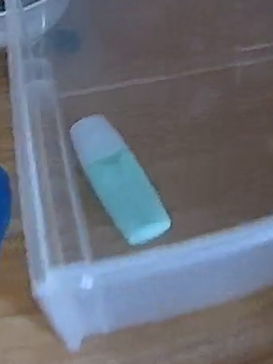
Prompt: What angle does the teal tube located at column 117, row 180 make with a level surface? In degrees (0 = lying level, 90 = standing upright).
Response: 5 degrees

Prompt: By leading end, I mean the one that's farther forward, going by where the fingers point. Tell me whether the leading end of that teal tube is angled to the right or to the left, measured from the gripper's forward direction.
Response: Left

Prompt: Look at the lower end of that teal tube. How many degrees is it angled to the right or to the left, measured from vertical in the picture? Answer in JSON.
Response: {"direction": "right", "degrees": 29}

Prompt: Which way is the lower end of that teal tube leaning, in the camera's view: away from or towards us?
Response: Towards

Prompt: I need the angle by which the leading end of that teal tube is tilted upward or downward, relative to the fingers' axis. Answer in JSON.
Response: {"direction": "up", "degrees": 32}

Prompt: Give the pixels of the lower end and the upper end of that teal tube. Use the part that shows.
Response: column 152, row 242 and column 84, row 117

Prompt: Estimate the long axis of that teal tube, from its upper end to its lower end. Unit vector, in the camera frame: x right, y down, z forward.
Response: [0.45, 0.79, -0.41]

